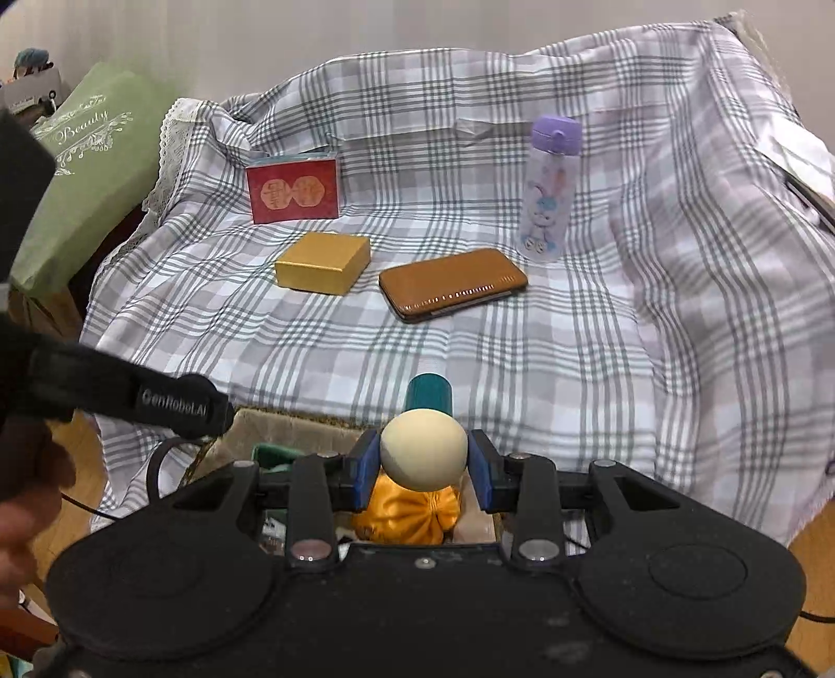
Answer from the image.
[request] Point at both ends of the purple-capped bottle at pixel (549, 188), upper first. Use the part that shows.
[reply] (557, 115) and (538, 261)
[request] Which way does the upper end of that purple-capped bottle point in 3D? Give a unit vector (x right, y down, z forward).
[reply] (-0.03, -0.74, -0.67)
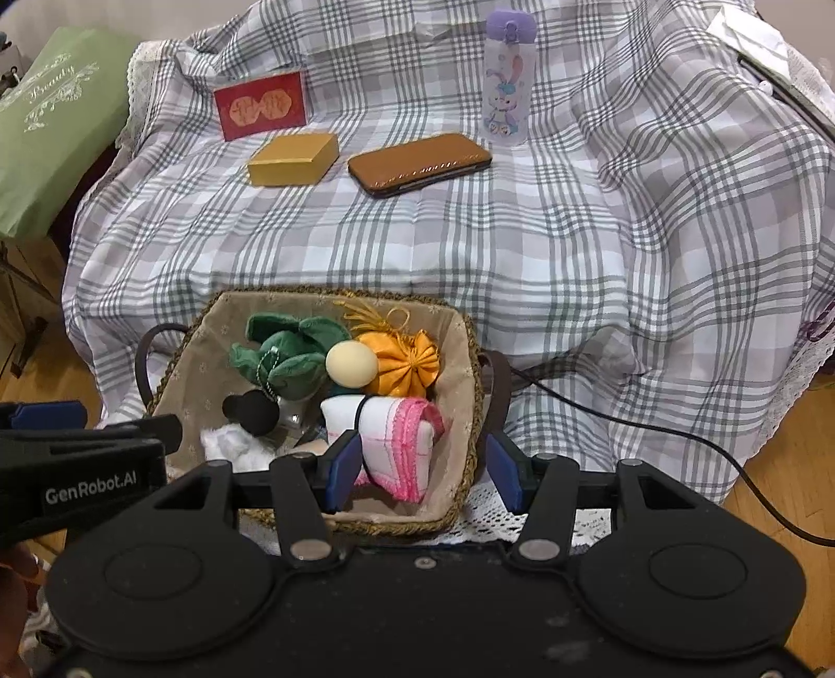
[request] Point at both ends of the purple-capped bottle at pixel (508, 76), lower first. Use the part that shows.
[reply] (503, 144) and (512, 10)
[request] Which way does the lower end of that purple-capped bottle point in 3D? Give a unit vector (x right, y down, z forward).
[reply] (0.06, 0.59, 0.81)
